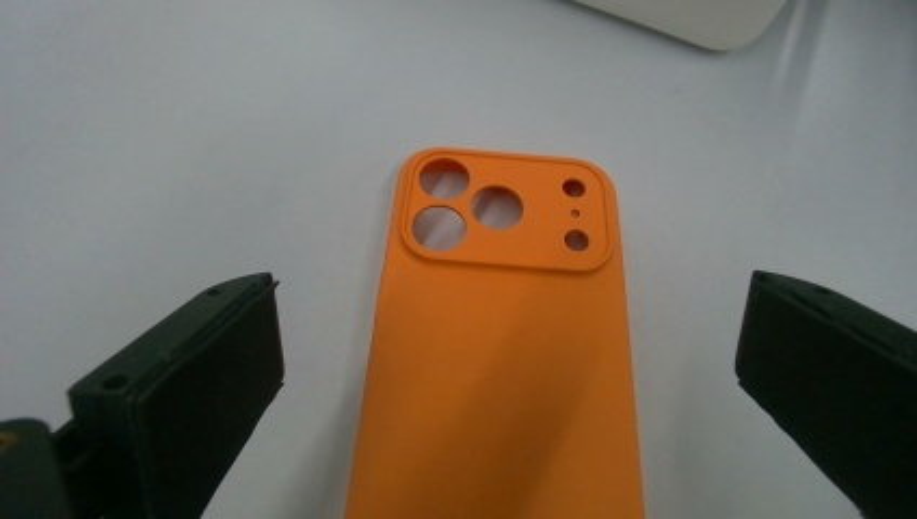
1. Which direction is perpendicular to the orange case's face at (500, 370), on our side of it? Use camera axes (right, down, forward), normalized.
[0.04, -0.43, -0.90]
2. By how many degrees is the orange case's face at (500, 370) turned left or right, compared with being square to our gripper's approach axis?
3 degrees right
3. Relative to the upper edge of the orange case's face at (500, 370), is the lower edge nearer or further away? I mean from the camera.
Nearer
